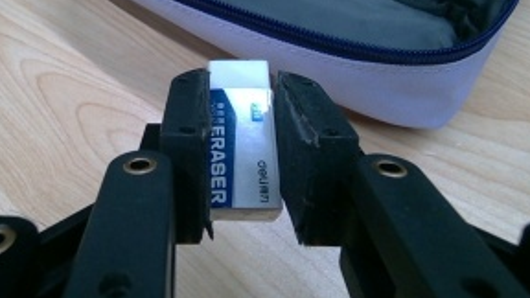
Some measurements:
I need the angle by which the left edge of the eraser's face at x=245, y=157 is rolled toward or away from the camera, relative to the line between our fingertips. away by 2°
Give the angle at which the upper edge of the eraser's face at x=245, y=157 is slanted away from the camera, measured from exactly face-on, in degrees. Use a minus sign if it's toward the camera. 20
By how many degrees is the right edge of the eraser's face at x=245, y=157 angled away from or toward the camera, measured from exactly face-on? away by 3°
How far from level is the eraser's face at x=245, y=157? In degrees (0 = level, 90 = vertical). 8°
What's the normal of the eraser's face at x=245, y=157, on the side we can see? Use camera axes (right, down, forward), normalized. x=0.09, y=-0.36, z=-0.93
